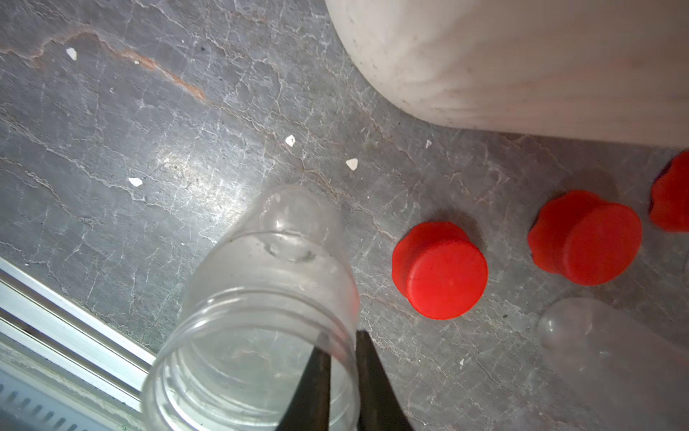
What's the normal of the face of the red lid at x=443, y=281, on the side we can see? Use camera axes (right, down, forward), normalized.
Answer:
(0.06, 0.28, -0.96)
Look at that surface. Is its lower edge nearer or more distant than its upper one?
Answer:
more distant
